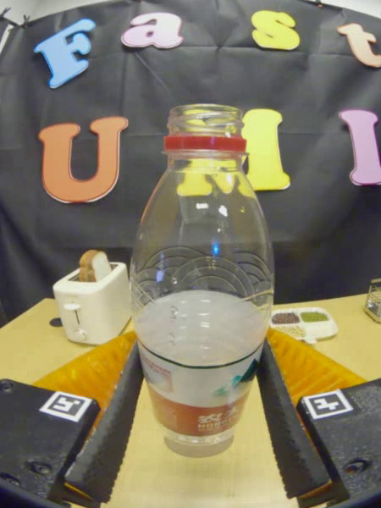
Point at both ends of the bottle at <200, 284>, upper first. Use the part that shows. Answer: <204, 104> and <194, 456>
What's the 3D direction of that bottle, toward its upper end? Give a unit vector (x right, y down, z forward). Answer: [0.02, -0.99, -0.16]
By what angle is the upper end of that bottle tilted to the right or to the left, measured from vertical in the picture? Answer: 2 degrees to the right
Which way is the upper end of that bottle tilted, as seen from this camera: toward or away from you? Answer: Toward me
